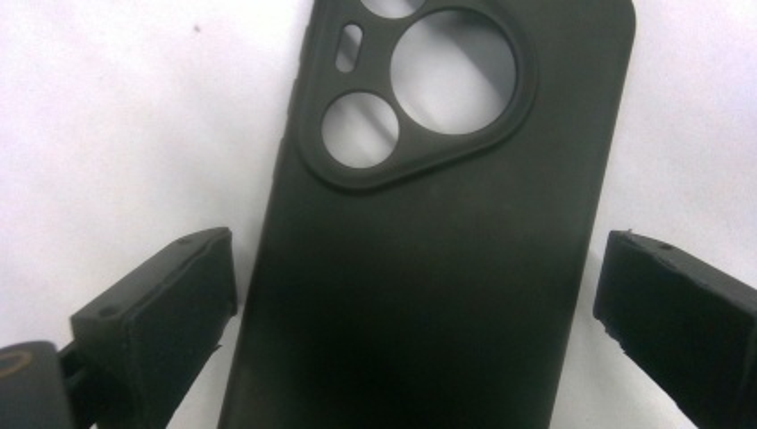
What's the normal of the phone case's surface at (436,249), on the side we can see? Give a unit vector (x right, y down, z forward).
(0.00, 0.00, -1.00)
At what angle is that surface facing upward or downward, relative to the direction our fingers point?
upward by 18°
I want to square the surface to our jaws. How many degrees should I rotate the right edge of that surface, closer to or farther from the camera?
0°
